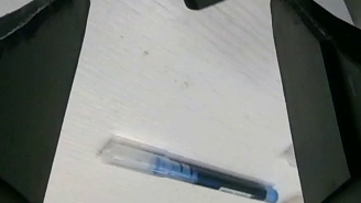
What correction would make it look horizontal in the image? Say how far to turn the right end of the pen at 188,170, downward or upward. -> Turn it upward by 15 deg.
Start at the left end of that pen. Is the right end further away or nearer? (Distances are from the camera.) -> Further away.
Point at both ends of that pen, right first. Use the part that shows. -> 278,193 and 101,147
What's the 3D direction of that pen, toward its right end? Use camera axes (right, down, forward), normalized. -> (0.77, 0.26, 0.59)
